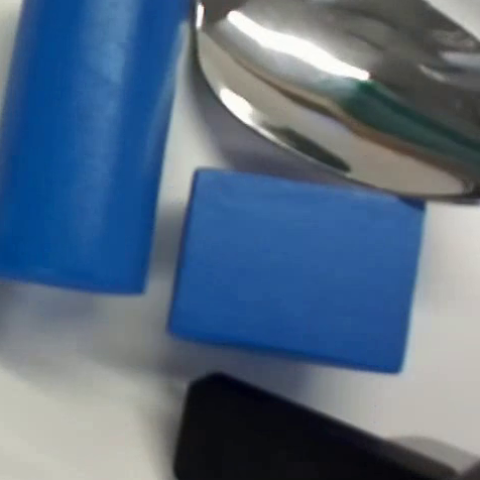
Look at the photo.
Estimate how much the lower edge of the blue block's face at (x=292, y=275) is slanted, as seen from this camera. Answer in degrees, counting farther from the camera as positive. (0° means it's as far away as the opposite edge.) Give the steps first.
Normal (right, down, forward): [0.31, -0.09, -0.95]
Result: -3
